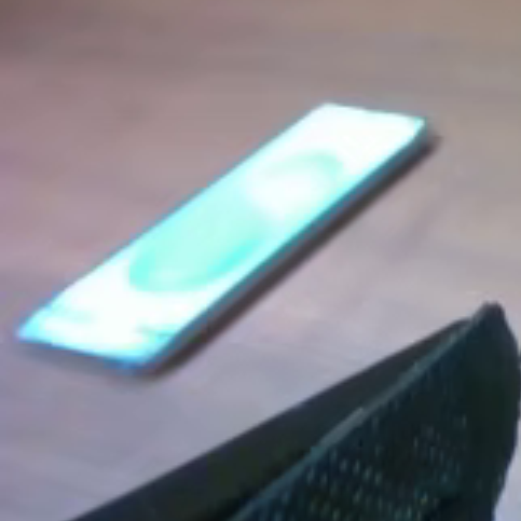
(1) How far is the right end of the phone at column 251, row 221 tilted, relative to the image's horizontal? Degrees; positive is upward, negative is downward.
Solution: 38
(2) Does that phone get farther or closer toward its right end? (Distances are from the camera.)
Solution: farther
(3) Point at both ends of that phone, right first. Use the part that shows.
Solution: column 405, row 100 and column 61, row 368
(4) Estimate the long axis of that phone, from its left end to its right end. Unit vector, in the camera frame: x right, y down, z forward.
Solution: x=0.65, y=-0.63, z=0.42
